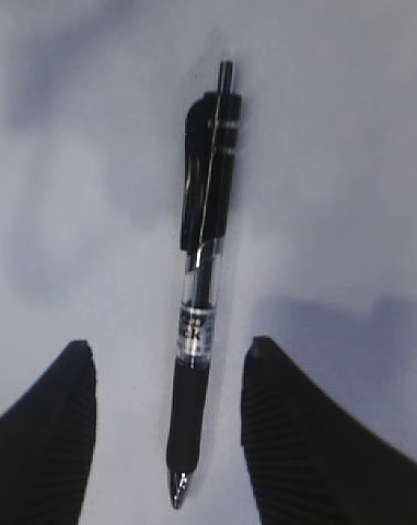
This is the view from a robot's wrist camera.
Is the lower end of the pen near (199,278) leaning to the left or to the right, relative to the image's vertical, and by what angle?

5° left

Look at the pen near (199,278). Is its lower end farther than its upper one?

yes

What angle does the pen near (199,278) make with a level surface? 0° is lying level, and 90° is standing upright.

1°

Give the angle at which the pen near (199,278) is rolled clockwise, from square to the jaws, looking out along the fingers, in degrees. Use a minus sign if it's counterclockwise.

4

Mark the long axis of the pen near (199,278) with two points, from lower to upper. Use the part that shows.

(180,508) and (217,60)

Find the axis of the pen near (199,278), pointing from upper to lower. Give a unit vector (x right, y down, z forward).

x=-0.09, y=0.97, z=0.22

